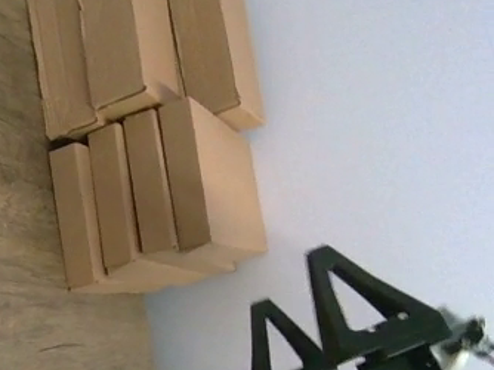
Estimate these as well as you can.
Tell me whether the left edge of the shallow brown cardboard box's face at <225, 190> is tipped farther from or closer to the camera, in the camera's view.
Closer
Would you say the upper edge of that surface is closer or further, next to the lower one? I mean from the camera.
Further
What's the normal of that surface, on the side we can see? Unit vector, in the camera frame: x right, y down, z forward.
[0.95, -0.23, -0.23]
